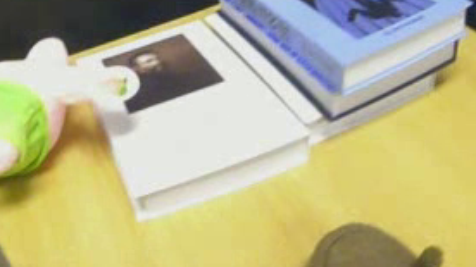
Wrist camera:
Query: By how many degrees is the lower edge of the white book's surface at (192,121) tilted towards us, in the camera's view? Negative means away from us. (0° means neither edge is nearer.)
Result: 49
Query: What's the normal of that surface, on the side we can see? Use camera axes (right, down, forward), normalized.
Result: x=-0.07, y=-0.73, z=-0.67
